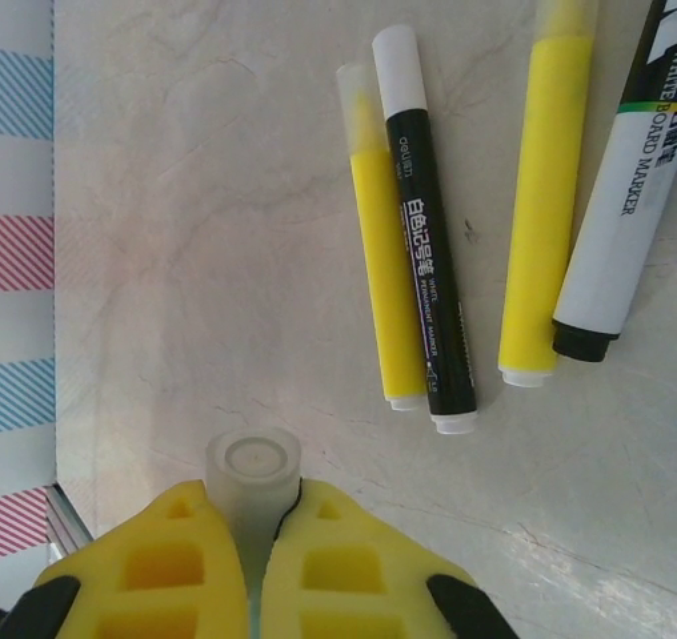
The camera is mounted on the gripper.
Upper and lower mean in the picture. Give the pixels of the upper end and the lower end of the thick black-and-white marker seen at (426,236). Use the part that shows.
(391,27) and (457,432)
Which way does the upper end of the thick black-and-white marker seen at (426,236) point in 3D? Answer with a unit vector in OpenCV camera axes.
(-0.14, -0.99, 0.09)
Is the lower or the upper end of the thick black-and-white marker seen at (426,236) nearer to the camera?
lower
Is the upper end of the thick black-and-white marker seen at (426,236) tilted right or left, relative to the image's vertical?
left
